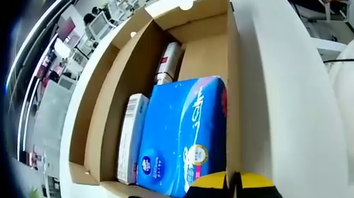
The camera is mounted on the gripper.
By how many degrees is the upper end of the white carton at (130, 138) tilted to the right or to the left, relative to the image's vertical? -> Right by 9 deg.
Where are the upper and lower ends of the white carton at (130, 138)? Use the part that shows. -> (140, 93) and (125, 184)
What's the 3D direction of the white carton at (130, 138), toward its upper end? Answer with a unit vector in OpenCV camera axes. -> x=0.17, y=-0.89, z=0.43
